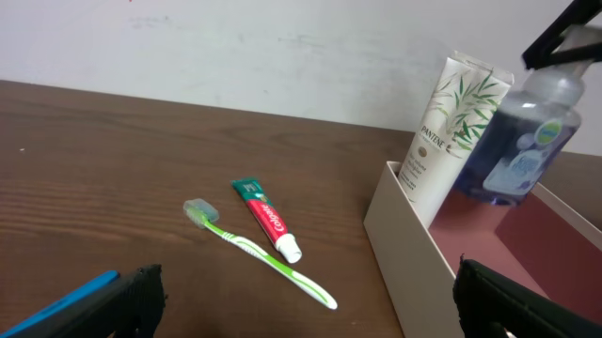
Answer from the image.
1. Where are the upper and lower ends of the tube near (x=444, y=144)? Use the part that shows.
(x=484, y=58) and (x=408, y=219)
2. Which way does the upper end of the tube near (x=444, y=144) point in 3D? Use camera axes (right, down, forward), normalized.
(0.23, -0.87, -0.44)
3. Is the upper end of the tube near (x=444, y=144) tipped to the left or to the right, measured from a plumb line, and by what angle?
0 deg.
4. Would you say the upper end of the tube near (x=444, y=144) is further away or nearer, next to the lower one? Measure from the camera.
Nearer.
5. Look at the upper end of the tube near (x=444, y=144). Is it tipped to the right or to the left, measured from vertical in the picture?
To the right.
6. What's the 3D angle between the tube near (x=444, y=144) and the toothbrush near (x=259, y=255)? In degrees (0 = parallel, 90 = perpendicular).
90 deg.
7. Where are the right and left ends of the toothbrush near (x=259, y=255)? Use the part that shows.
(x=338, y=305) and (x=183, y=205)
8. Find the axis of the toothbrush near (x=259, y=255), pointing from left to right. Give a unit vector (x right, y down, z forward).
(0.84, 0.41, -0.37)
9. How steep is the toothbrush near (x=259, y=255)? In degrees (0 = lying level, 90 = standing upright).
0 deg.
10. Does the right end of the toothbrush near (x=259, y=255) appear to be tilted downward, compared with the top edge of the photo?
Yes.
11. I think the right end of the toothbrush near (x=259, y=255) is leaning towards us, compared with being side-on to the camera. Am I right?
Yes.
